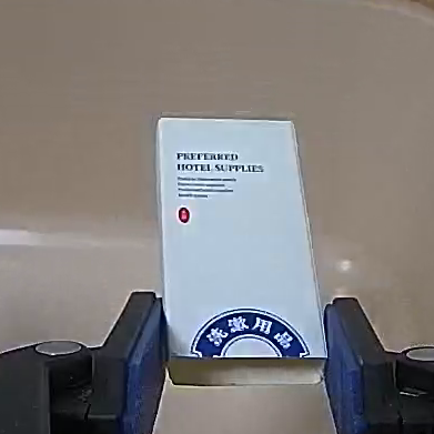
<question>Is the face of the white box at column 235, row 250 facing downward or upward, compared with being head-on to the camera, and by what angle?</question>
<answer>34 degrees up</answer>
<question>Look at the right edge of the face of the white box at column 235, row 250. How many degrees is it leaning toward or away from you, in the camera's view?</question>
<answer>3 degrees away</answer>
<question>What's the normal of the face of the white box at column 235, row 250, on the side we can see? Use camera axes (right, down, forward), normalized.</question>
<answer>(0.03, -0.58, -0.81)</answer>
